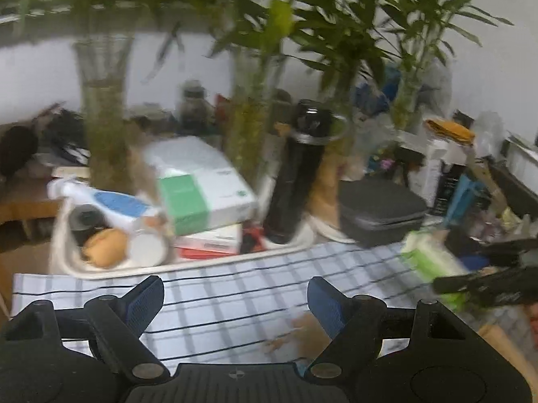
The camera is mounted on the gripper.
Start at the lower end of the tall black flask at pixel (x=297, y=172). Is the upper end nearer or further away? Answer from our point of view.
Nearer
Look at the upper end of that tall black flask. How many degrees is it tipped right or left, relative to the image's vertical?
Right by 17°
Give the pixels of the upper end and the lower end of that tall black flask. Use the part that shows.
(x=317, y=102) and (x=275, y=243)
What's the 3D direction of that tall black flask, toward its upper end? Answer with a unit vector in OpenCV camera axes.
x=0.22, y=-0.82, z=-0.52
